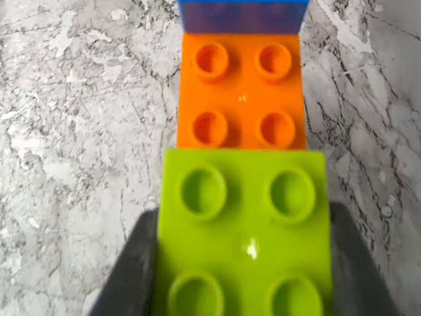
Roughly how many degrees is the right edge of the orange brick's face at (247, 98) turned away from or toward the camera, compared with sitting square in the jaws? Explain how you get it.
Normal (right, down, forward): x=-0.10, y=-0.21, z=-0.97
Line between the fingertips: x=1.00, y=0.02, z=-0.05
Result: toward the camera by 3°

